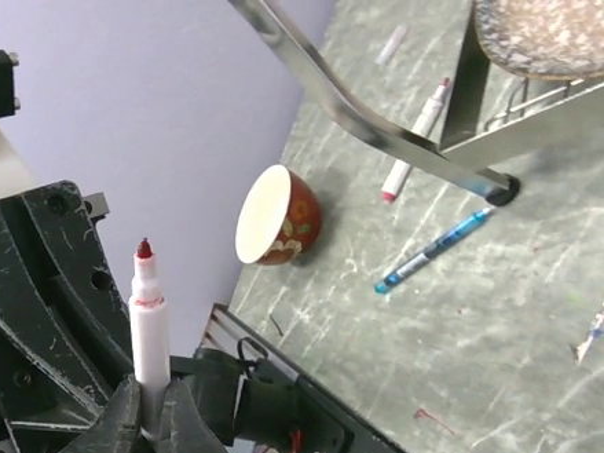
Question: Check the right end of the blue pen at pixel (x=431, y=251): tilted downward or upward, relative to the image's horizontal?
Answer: Up

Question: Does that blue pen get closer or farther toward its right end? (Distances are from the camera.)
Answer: Closer

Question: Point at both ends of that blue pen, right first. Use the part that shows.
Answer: (x=493, y=208) and (x=375, y=290)

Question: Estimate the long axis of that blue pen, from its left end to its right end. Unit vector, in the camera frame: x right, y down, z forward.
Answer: x=0.58, y=-0.57, z=-0.58

